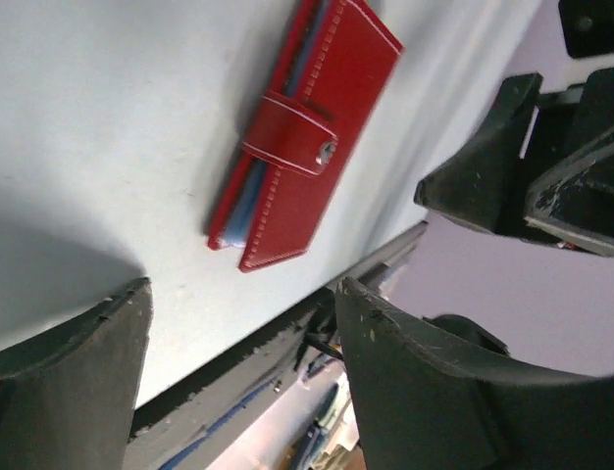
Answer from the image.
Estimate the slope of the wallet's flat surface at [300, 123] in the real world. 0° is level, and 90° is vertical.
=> 2 deg
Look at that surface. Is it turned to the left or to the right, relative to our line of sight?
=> right
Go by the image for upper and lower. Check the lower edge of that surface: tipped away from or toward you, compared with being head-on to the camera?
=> away
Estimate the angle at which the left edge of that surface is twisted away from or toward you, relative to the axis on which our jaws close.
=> toward by 51 deg
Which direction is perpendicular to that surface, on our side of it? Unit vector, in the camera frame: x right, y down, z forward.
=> (0.83, 0.44, -0.34)
